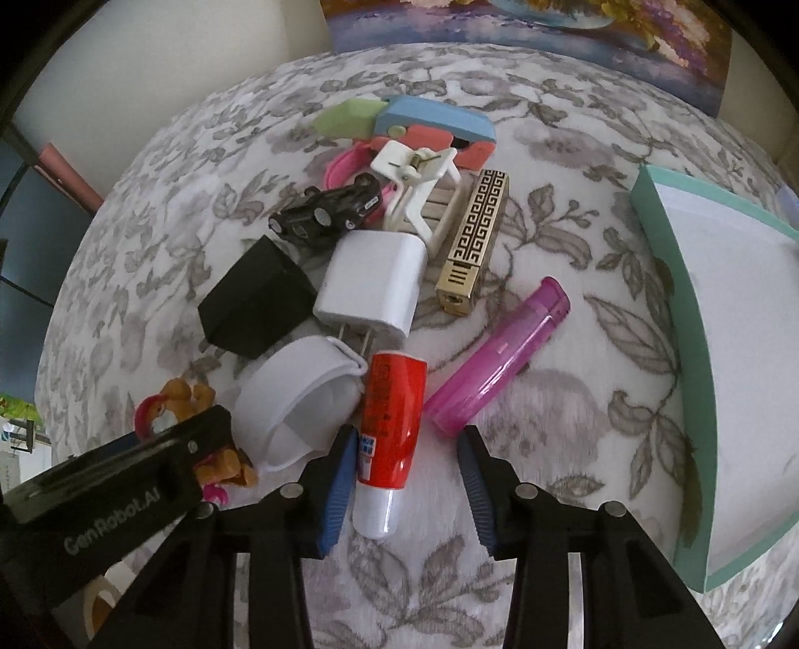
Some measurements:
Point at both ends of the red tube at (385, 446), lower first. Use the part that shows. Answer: (372, 539) and (400, 352)
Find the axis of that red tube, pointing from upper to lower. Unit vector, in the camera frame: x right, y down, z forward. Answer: x=-0.15, y=0.99, z=-0.06
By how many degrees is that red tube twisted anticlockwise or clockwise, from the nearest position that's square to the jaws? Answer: 9° clockwise
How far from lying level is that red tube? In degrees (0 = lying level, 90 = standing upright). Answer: 15°
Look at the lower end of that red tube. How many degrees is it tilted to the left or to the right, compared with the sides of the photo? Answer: 9° left
